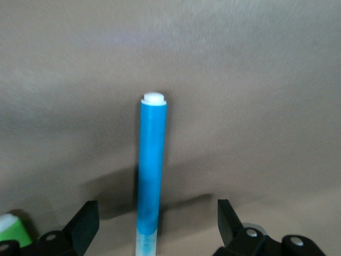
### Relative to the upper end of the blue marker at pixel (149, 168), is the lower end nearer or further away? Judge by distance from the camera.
further away

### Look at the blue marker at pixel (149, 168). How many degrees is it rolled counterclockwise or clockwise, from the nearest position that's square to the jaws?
5 degrees CW

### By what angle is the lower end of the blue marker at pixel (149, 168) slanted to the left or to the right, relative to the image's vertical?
3 degrees left

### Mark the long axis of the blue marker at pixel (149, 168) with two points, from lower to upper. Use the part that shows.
(145, 255) and (154, 92)

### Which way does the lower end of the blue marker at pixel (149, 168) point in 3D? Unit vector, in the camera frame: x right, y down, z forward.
(-0.08, 0.96, 0.28)

